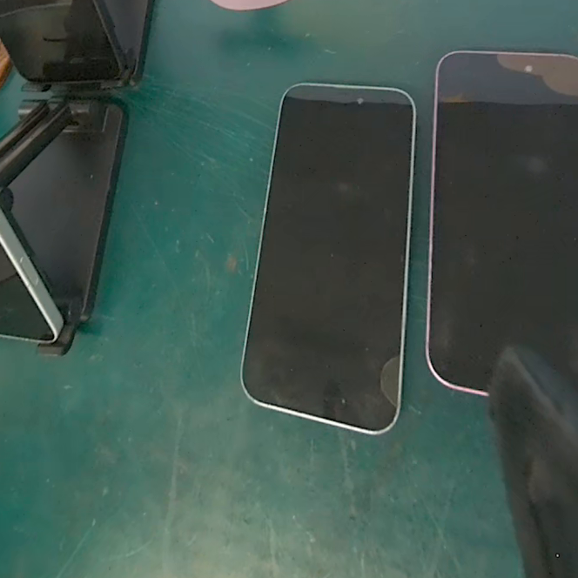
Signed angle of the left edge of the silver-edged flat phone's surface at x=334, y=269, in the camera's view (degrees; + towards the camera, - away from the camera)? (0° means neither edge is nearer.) -7
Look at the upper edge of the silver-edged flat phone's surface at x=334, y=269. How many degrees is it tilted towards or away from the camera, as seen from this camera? away by 9 deg
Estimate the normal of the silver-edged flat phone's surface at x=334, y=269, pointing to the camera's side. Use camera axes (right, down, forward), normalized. x=-0.19, y=-0.13, z=-0.97
